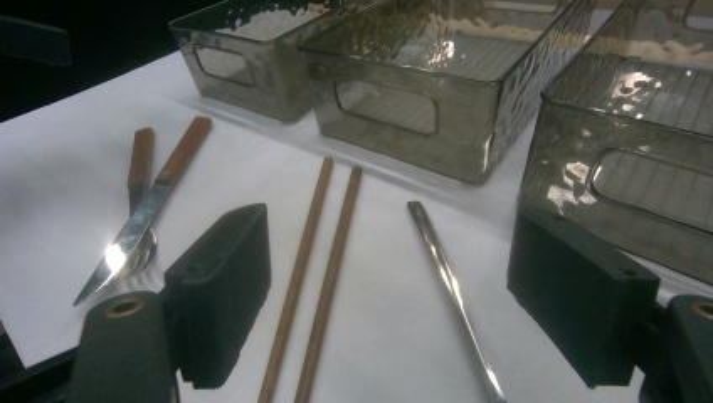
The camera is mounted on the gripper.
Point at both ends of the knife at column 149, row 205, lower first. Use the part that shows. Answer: column 84, row 308 and column 206, row 116
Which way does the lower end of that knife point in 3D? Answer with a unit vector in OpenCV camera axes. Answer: (-0.05, 0.70, -0.72)
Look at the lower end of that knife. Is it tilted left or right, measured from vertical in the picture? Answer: left
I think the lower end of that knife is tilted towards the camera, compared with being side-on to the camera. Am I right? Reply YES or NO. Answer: YES
